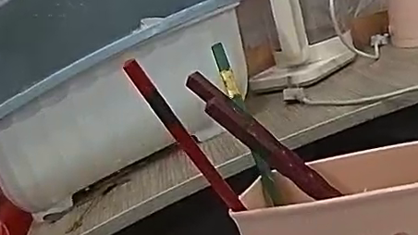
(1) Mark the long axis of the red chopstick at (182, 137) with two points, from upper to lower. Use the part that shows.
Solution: (127, 60) and (241, 212)
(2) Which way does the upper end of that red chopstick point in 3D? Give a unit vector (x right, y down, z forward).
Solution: (-0.59, -0.78, -0.19)
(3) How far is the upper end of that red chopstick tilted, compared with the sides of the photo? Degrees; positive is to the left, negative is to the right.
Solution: 37
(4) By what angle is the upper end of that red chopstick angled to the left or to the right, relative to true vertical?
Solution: 14° left
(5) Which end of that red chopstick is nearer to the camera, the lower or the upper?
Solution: upper
